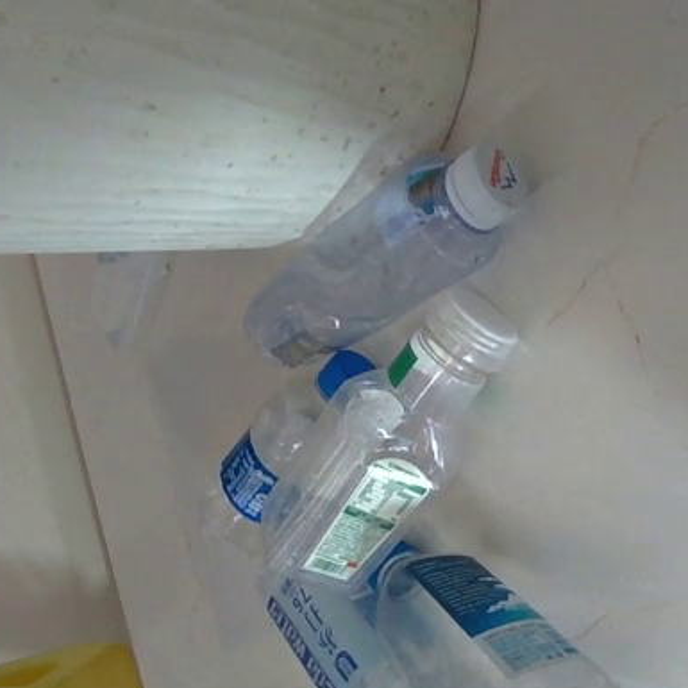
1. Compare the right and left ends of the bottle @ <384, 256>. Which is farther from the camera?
the left end
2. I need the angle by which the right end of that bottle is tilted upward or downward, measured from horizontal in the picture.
upward by 36°
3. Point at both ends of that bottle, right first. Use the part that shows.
<513, 163> and <259, 349>
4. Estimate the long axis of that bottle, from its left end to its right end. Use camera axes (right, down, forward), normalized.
x=0.59, y=-0.38, z=-0.71
